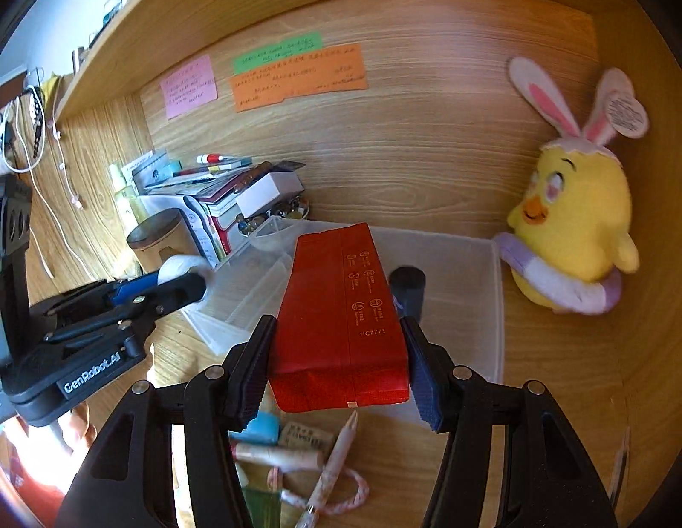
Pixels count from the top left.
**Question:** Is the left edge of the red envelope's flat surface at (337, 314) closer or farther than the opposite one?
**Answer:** Farther.

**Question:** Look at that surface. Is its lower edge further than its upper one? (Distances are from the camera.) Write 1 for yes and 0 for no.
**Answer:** 0

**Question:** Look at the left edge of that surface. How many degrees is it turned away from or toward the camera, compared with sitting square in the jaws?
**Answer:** 8° away from the camera.

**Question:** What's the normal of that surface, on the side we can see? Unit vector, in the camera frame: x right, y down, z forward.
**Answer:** [-0.13, -0.86, -0.50]

